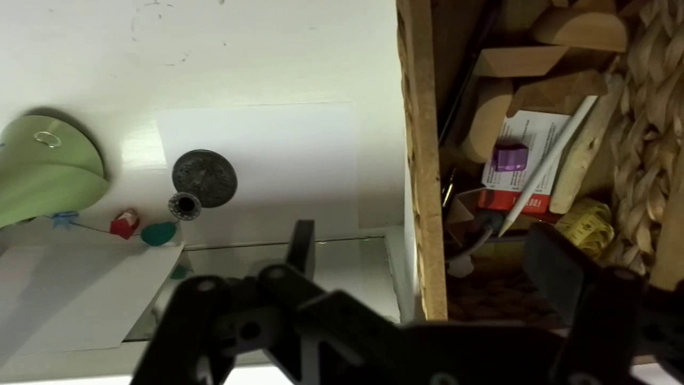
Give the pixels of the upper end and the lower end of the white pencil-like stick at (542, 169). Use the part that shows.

(592, 94) and (498, 236)

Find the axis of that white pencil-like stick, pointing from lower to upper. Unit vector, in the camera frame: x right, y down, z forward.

(0.42, -0.85, -0.30)

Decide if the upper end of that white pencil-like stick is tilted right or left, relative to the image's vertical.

right

